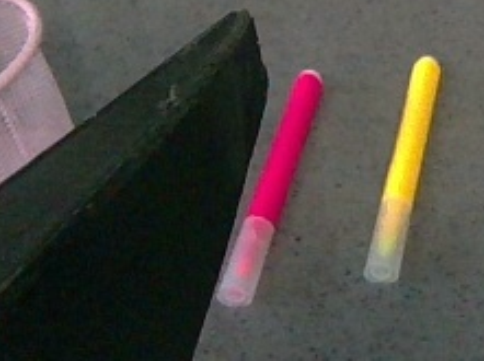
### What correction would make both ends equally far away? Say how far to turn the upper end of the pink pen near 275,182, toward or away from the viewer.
turn it toward the viewer by 36°

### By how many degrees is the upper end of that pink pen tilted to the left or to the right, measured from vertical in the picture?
right by 20°

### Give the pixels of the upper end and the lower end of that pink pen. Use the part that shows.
314,71 and 230,306

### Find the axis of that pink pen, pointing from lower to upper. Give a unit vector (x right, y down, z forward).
[0.28, -0.77, 0.57]

